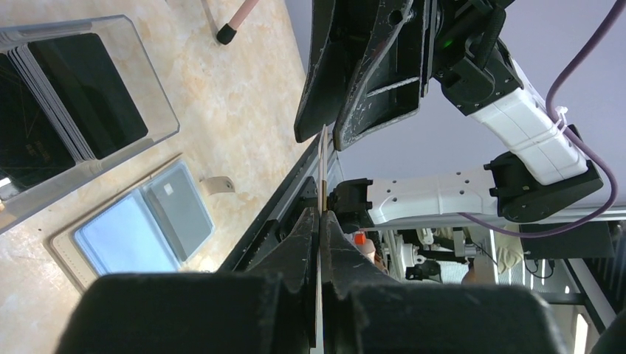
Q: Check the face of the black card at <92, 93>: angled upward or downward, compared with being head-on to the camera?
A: Up.
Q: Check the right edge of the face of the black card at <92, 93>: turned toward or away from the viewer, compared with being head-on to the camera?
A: Away.
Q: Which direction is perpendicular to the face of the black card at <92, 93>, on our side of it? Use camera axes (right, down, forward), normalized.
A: x=0.92, y=-0.08, z=-0.38
